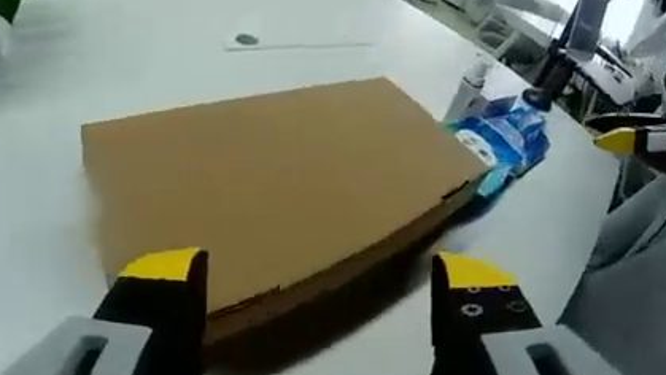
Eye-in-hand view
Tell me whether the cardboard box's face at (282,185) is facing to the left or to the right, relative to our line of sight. Right.
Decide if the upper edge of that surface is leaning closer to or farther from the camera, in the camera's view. Farther.
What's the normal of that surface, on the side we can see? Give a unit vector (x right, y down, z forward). x=0.22, y=-0.65, z=-0.73
